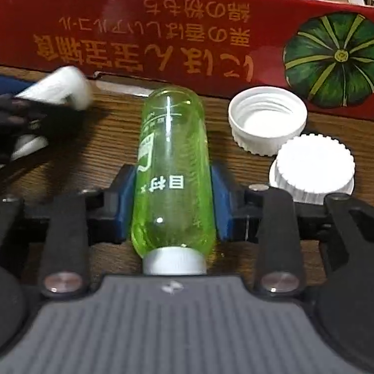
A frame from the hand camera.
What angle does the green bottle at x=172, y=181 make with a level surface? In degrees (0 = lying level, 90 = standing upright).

2 degrees

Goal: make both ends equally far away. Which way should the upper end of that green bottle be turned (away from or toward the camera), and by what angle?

turn it 41 degrees toward the camera

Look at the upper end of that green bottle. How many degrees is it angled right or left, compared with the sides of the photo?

0 degrees

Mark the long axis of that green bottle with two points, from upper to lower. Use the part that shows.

x=172, y=87 and x=172, y=275

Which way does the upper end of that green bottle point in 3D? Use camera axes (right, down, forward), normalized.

[-0.03, -0.80, 0.60]

